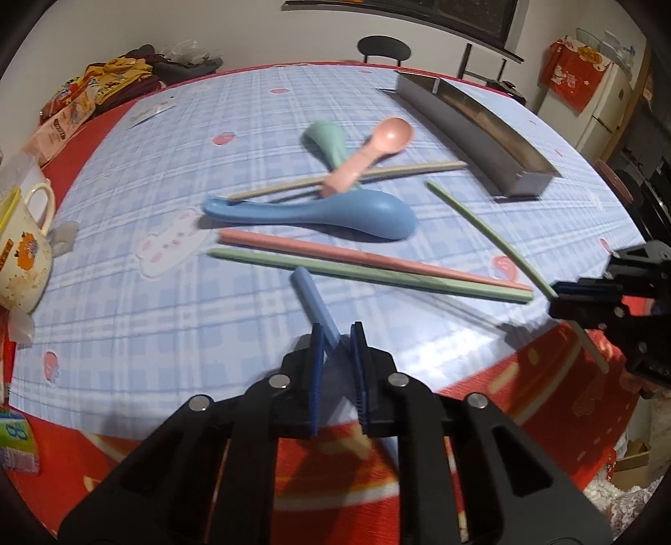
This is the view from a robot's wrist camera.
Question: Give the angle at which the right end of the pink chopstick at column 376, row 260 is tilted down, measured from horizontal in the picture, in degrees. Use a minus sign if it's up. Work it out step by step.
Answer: Ends: right column 531, row 289; left column 219, row 235
Result: 10

